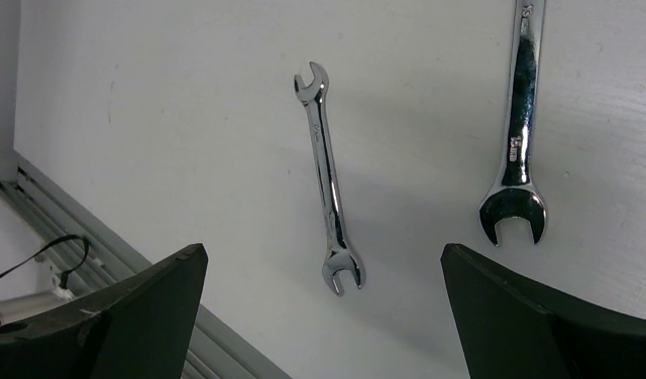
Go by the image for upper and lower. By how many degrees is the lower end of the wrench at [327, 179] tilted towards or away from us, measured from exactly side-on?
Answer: Towards us by 5°
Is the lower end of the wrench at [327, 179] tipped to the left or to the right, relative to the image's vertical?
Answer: To the right
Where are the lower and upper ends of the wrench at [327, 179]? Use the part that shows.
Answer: [345, 295] and [308, 62]
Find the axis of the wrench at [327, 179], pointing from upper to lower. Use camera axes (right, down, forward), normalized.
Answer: (0.15, 0.99, -0.05)
